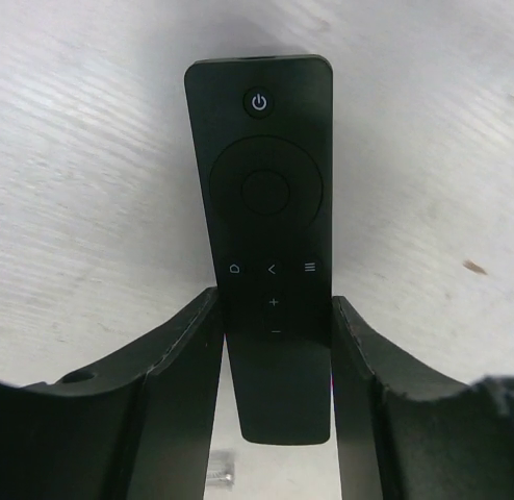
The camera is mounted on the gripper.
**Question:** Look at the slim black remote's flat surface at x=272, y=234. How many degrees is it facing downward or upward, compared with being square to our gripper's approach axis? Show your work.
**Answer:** Normal (right, down, forward): x=-0.09, y=0.49, z=-0.87
Fingers: x=0.07, y=-0.77, z=0.64
Result: 21° up.

